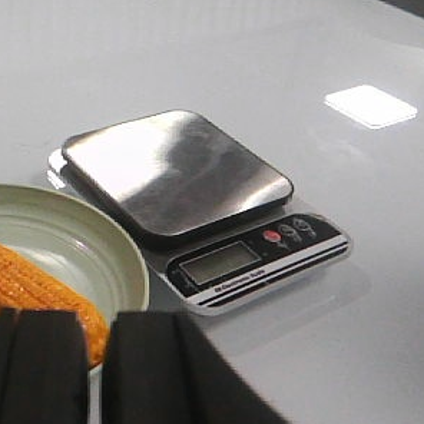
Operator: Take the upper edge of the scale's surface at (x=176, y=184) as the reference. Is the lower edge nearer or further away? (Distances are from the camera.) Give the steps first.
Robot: Normal (right, down, forward): (0.17, -0.80, -0.58)
Result: Nearer
